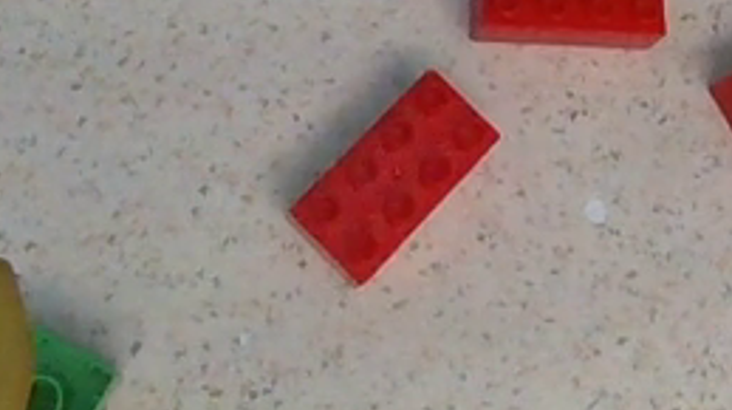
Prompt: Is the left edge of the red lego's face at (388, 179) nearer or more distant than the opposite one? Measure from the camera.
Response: nearer

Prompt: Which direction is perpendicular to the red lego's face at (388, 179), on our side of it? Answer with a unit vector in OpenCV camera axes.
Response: [0.12, -0.09, -0.99]

